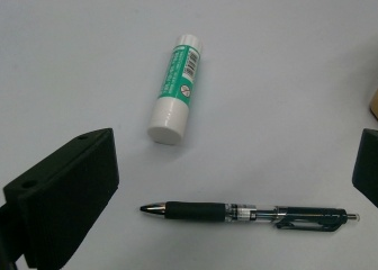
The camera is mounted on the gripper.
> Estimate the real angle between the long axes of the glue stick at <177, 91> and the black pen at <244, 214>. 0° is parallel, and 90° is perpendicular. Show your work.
Ends: lower <163, 143>; upper <191, 35>
Axis, upper to lower (right, down, forward): (-0.18, 0.87, -0.45)
Other ends: right <359, 221>; left <140, 207>
Other axis, left to right: (0.99, 0.11, 0.00)
Result: 85 degrees
